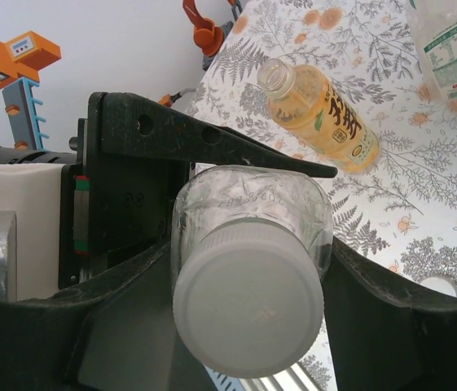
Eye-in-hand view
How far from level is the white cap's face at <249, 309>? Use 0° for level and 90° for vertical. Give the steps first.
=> Normal (right, down, forward): x=-0.06, y=0.12, z=-0.99
Up: x=-0.66, y=-0.24, z=-0.71
Result: 44°
